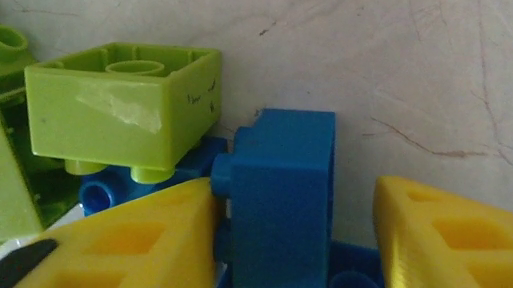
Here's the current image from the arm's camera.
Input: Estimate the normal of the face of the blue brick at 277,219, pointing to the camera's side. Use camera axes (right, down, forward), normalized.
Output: [-0.21, 0.41, -0.89]
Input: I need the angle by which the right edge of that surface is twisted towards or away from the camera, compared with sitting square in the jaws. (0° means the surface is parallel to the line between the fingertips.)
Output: 7° towards
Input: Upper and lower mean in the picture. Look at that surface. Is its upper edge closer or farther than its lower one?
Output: closer
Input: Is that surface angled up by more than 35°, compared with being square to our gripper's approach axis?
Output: no
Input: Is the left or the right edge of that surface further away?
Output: left
